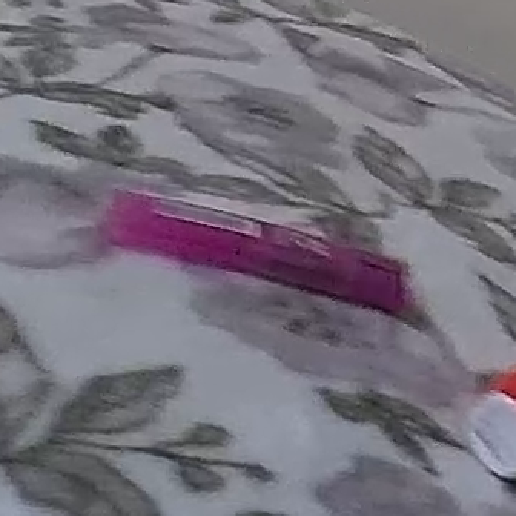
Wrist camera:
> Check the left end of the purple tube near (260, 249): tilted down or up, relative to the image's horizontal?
Up
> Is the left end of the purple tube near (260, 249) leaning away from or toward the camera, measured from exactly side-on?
Toward the camera
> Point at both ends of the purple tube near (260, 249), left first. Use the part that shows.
(104, 216) and (413, 295)
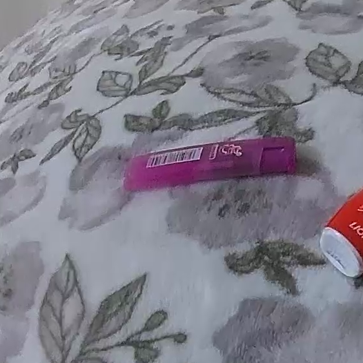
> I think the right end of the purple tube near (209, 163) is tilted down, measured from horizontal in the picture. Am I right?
Nope
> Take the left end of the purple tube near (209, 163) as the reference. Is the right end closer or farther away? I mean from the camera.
Closer
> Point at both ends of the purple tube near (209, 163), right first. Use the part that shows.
(296, 153) and (122, 181)
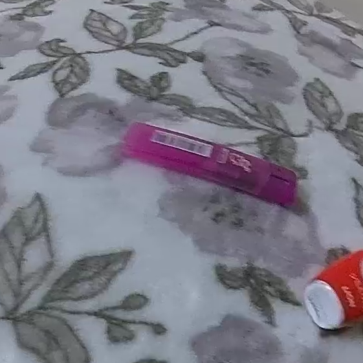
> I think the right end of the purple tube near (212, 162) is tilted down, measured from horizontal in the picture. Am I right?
Yep
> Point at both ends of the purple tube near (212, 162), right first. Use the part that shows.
(297, 194) and (124, 137)
